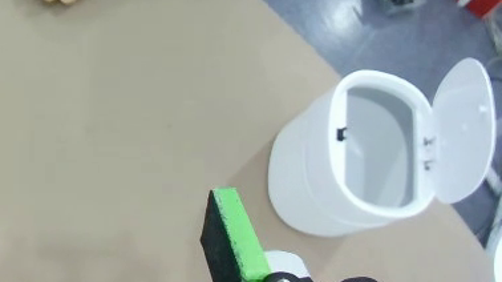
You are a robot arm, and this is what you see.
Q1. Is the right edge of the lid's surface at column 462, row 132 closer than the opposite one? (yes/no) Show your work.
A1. Normal (right, down, forward): (-0.99, -0.12, -0.10)
Result: Yes

